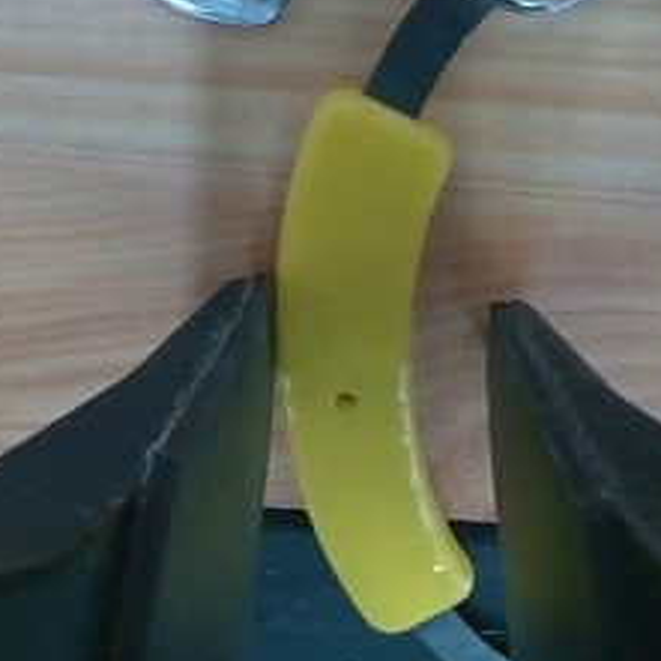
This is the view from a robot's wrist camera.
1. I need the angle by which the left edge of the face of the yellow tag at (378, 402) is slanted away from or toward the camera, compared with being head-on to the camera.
3° away
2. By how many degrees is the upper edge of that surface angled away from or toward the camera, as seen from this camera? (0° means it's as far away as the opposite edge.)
34° toward
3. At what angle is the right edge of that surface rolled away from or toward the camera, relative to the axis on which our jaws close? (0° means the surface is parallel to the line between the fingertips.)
2° toward
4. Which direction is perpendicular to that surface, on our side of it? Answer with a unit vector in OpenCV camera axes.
(-0.08, 0.51, -0.86)
